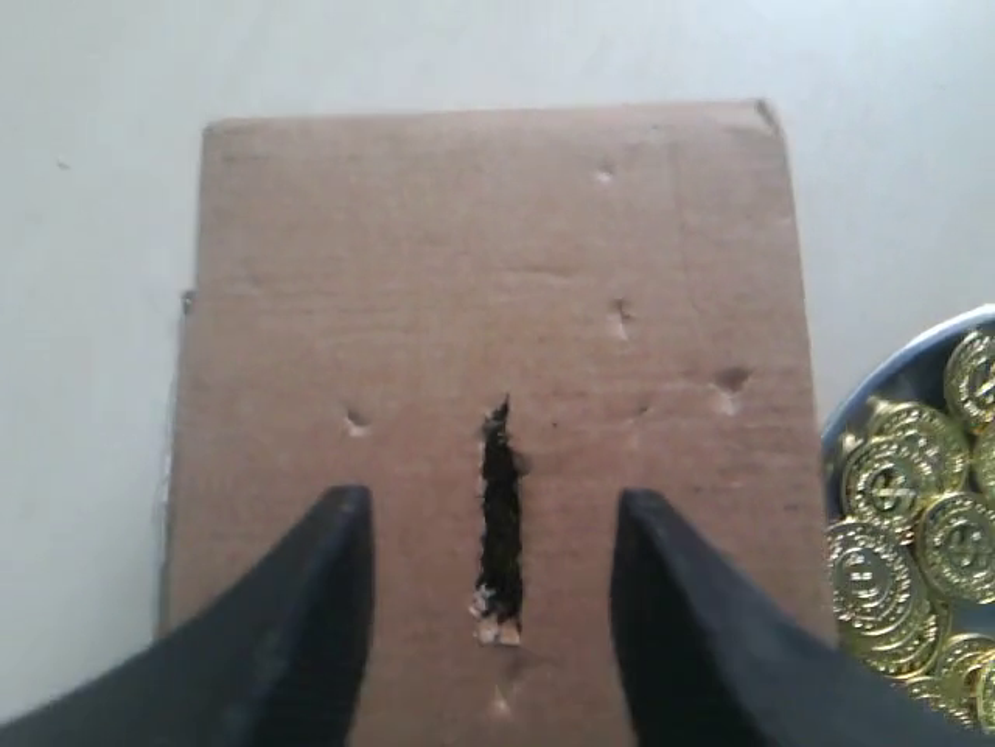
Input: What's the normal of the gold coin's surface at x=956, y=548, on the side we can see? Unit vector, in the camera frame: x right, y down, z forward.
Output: x=-0.03, y=-0.18, z=-0.98
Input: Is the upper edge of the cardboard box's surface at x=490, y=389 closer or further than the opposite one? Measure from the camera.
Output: further
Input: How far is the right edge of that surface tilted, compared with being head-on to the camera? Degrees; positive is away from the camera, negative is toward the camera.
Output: -3
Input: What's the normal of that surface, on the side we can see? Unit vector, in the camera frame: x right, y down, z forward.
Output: x=-0.05, y=-0.19, z=-0.98
